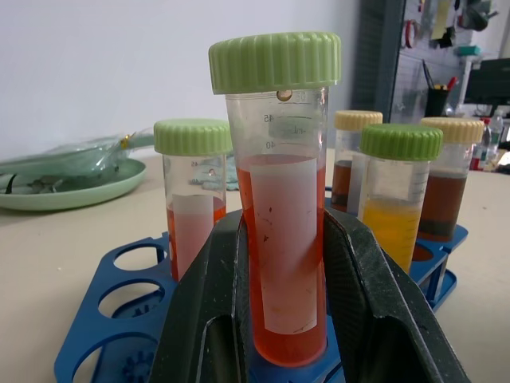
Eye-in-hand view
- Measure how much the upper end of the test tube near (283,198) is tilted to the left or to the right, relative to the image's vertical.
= Left by 2°.
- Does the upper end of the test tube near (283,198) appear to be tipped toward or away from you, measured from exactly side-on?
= Toward.
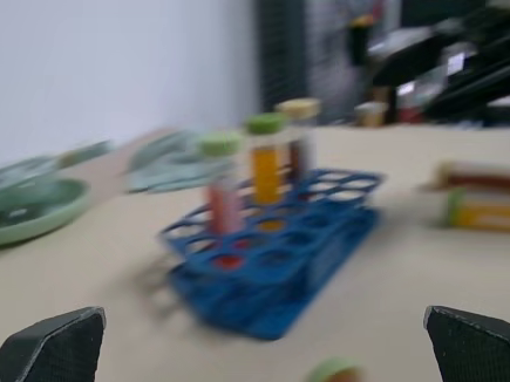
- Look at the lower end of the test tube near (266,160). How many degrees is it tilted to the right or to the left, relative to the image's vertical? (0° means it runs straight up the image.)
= Right by 1°.
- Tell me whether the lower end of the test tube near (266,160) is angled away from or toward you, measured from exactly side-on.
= Away.
